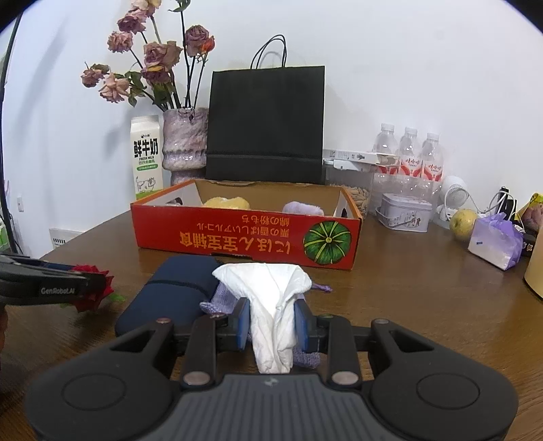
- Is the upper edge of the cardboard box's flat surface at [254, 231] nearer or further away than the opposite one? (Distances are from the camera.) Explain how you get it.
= Normal (right, down, forward): (-0.17, 0.34, -0.92)
Result: Nearer.
